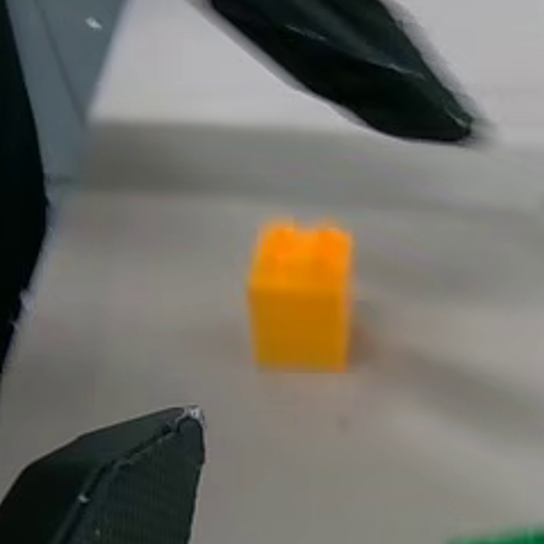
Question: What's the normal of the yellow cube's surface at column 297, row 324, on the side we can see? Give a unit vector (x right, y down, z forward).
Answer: (-0.05, 0.58, -0.81)

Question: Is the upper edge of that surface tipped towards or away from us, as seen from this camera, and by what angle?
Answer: towards us by 39 degrees

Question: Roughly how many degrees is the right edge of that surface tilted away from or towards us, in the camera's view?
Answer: towards us by 2 degrees

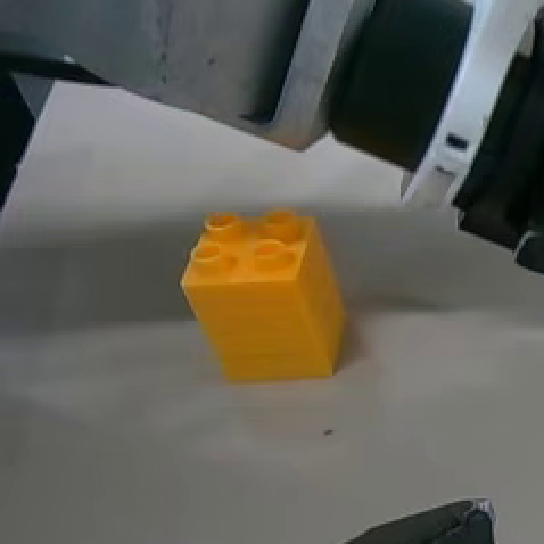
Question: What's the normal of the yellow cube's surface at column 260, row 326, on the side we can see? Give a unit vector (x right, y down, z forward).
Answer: (-0.15, 0.61, -0.77)

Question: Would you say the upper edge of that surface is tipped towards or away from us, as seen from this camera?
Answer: towards us

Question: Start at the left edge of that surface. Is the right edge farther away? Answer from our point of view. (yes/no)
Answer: no

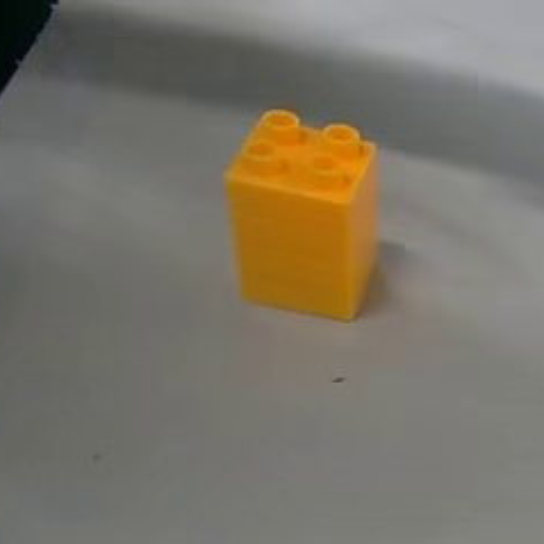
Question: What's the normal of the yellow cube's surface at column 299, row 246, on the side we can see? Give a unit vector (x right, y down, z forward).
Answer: (-0.25, 0.57, -0.78)

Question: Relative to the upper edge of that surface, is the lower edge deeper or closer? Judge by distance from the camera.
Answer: deeper

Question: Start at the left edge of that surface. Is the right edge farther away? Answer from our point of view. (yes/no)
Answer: no

